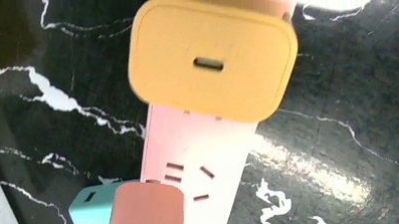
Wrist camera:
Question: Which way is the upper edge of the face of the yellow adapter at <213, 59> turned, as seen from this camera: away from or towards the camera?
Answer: Towards the camera.

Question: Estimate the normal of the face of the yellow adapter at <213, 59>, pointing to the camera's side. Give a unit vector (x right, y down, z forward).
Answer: [-0.11, 0.39, -0.91]

